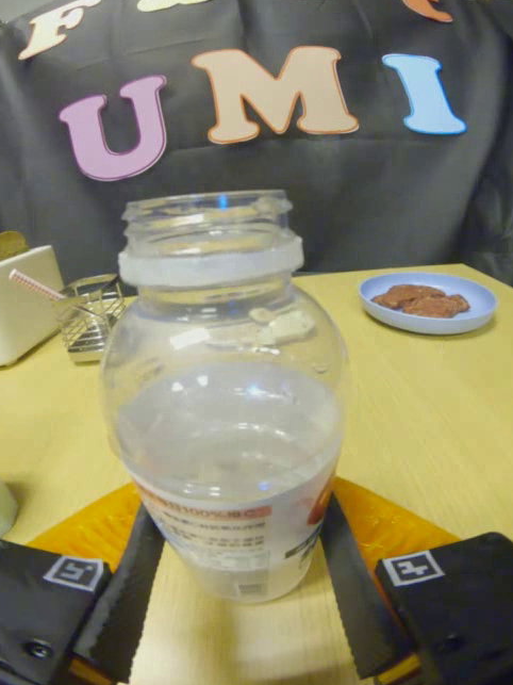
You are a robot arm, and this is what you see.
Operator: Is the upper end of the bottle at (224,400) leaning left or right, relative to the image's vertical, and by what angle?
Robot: 7 deg left
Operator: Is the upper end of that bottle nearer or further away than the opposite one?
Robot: Nearer
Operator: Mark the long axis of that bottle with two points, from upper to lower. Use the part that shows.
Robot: (202,193) and (255,602)
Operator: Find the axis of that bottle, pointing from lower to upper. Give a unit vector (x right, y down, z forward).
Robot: x=-0.09, y=-0.99, z=-0.14
